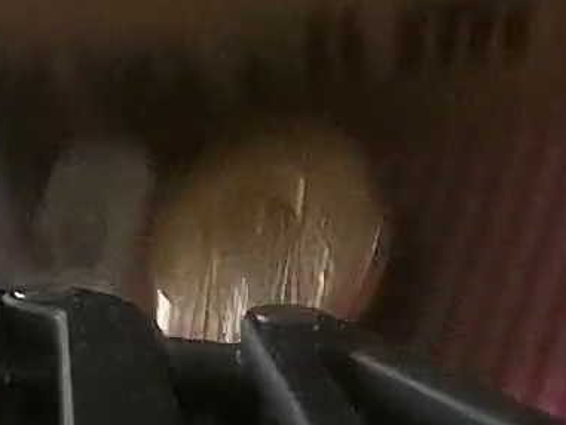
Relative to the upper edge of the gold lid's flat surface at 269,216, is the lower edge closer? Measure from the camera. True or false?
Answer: true
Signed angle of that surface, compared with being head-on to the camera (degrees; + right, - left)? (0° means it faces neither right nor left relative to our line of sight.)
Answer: -24
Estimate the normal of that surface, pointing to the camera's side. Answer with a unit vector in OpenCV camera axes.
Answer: x=-0.36, y=-0.39, z=-0.84
